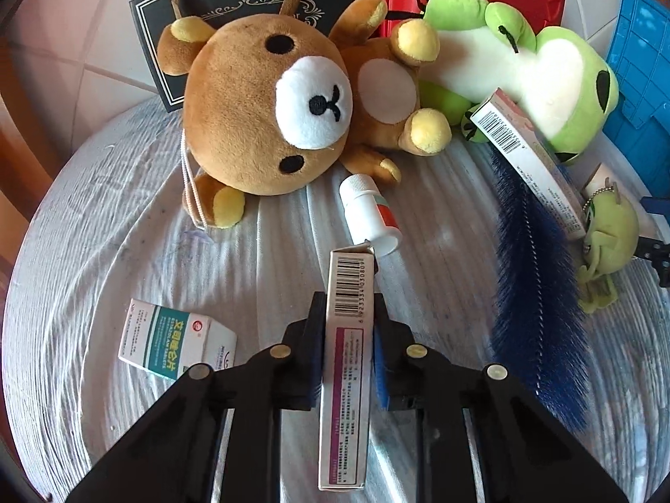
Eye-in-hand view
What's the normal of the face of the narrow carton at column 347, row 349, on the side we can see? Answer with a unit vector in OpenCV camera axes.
(0.03, -0.40, -0.92)
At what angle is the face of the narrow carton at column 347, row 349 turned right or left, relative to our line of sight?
4 deg right
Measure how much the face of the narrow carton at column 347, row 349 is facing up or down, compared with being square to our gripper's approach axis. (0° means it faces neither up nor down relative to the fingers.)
43 deg up
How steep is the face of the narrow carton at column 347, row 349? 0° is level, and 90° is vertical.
7 deg
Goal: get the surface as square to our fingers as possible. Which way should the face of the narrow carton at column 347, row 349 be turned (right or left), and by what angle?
turn it 4 deg left
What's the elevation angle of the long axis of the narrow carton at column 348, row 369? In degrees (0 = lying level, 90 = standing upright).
4 deg
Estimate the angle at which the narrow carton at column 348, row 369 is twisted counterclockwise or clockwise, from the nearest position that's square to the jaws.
4 deg clockwise
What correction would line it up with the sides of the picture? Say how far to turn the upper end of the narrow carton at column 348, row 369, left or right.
turn it 3 deg left
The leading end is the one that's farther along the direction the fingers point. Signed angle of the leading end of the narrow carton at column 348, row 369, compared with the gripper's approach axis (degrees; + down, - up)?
-47
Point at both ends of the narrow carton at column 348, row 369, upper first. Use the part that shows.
column 353, row 243 and column 341, row 491
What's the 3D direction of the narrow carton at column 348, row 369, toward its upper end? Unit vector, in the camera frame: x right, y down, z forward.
(0.07, -0.91, 0.40)
